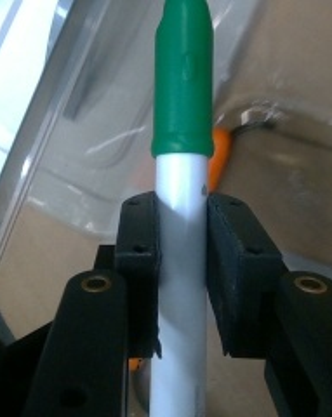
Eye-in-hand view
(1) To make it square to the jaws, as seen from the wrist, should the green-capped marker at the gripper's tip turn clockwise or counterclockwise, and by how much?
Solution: Turn it counterclockwise by 2 deg.
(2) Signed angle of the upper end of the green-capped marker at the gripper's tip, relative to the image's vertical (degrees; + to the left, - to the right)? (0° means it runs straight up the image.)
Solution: -2
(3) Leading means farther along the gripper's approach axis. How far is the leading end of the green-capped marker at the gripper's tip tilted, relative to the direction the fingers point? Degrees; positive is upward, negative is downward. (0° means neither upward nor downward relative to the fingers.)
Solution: 71
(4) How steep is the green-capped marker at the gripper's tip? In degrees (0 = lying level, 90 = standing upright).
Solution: 6 deg.
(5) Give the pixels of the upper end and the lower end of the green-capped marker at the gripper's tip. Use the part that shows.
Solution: <187, 0> and <181, 156>
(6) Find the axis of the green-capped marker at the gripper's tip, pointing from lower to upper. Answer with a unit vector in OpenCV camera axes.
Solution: [0.04, -1.00, 0.02]
